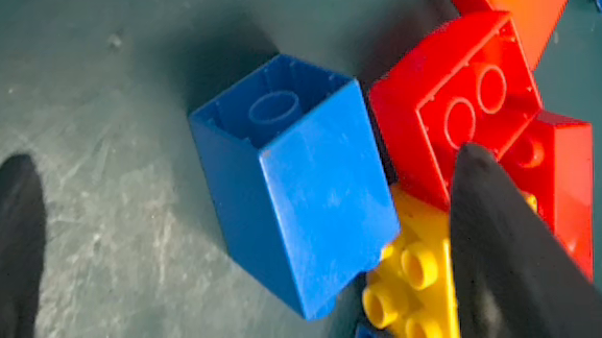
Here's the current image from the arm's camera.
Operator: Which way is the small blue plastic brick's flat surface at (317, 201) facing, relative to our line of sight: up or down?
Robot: Down.
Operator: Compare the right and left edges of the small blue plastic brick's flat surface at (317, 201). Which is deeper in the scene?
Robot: Right.
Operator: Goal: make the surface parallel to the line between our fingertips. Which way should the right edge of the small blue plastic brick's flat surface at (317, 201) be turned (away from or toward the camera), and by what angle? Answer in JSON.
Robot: {"turn": "toward", "degrees": 32}
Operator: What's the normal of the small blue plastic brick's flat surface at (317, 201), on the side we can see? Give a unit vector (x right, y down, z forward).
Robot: [0.59, 0.27, -0.76]
